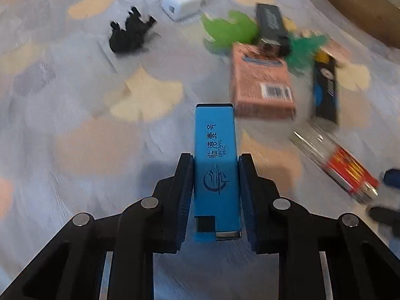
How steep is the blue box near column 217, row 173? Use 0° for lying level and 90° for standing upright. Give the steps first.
Ends: upper column 217, row 104; lower column 216, row 241
Axis, lower to upper (right, down, forward): (0.03, -0.94, 0.34)
Up: (0.07, -0.39, -0.92)
Result: 3 degrees
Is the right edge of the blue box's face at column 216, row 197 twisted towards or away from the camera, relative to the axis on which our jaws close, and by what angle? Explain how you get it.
Normal (right, down, forward): (-0.04, -0.31, -0.95)
Line between the fingertips: (1.00, 0.01, -0.05)
Result: 0 degrees
